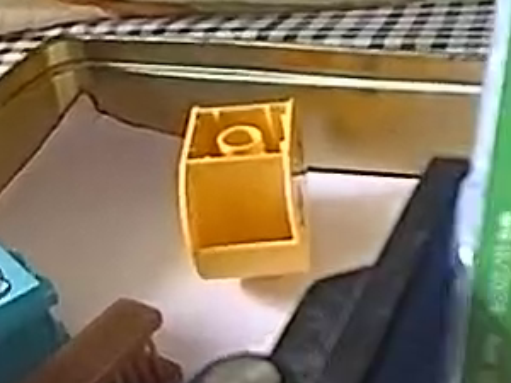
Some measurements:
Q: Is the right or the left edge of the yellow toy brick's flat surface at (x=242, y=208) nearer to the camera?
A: right
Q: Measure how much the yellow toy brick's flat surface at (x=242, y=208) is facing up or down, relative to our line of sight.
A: 0°
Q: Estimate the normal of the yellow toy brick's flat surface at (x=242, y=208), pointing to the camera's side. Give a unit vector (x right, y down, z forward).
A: (-0.13, -0.01, -0.99)
